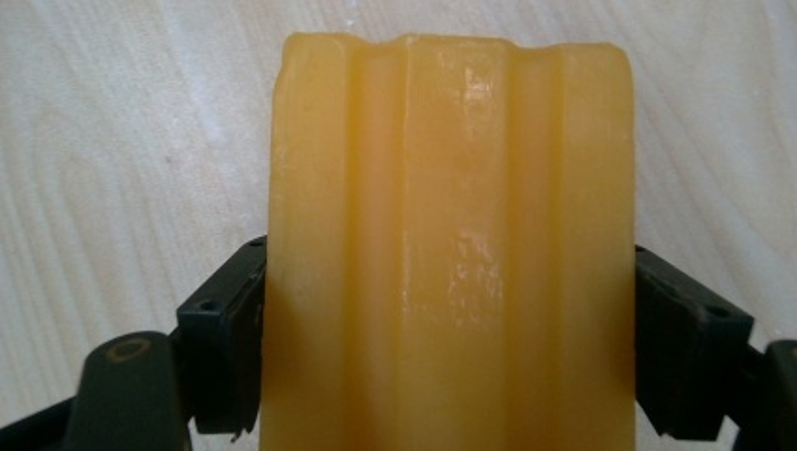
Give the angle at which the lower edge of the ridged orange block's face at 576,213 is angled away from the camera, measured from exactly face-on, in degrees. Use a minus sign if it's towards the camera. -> -5
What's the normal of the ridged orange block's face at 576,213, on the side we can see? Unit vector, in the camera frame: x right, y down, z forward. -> x=0.01, y=-0.05, z=-1.00
